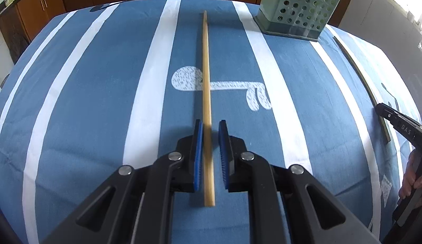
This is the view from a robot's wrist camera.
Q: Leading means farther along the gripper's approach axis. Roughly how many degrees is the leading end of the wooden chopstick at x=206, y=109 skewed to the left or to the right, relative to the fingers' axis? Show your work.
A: Ends: upper x=205, y=10; lower x=209, y=206
Axis, lower to upper (right, down, forward): [-0.03, -0.89, 0.45]
Fingers: [-0.01, -0.47, 0.88]
Result: 2° to the left
